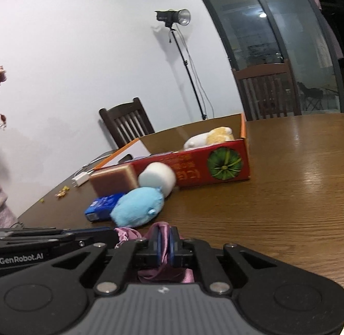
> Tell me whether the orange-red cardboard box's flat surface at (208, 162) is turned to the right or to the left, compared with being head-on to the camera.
Left.
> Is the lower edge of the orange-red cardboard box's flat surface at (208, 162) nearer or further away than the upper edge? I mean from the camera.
Further away.
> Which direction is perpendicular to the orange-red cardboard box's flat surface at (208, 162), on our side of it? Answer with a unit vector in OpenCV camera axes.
x=-0.31, y=0.47, z=-0.83
